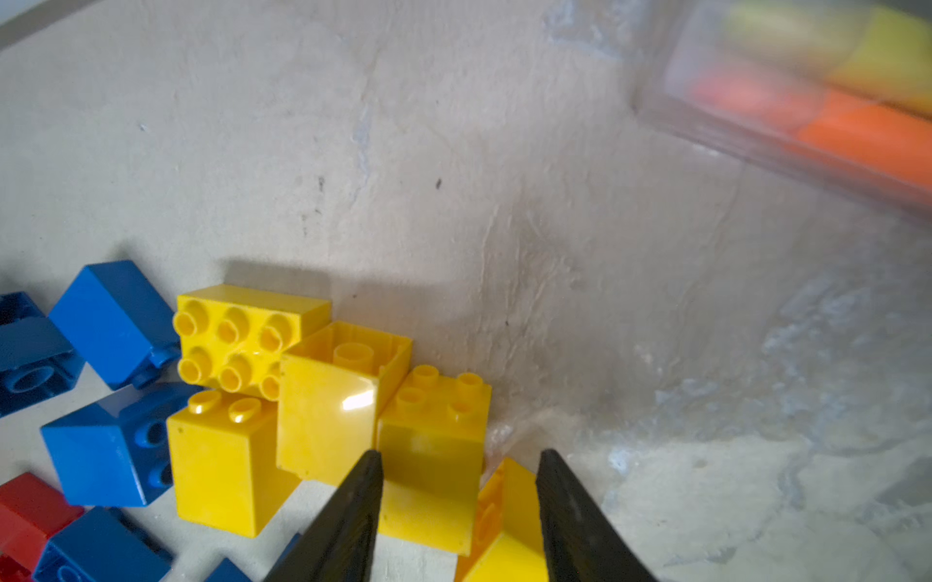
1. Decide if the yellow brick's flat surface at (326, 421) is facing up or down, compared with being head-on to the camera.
Down.
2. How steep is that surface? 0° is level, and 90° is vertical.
5 deg.
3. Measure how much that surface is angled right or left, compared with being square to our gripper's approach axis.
Left by 13 deg.
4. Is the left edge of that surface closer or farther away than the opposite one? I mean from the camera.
Farther away.
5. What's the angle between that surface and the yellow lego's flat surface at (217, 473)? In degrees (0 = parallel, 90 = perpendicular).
4 deg.
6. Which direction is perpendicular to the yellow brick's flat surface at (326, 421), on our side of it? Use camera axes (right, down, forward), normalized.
[-0.19, 0.15, -0.97]
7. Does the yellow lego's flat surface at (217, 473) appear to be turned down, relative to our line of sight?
Yes.
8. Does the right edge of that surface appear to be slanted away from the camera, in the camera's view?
No.
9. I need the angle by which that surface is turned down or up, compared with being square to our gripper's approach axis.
Up by 15 deg.
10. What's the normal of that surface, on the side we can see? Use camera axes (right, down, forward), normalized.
[-0.14, 0.21, -0.97]
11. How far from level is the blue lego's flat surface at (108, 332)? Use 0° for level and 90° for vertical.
1 deg.
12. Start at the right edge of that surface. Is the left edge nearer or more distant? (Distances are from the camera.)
More distant.
